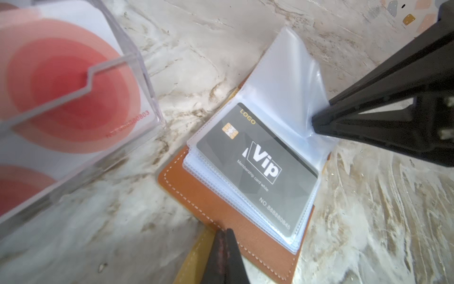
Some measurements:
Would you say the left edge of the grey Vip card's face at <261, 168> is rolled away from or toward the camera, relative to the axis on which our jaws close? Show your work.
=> Normal (right, down, forward): x=0.27, y=-0.38, z=-0.88
Line between the fingertips: x=1.00, y=0.00, z=0.03
Result: Toward the camera.
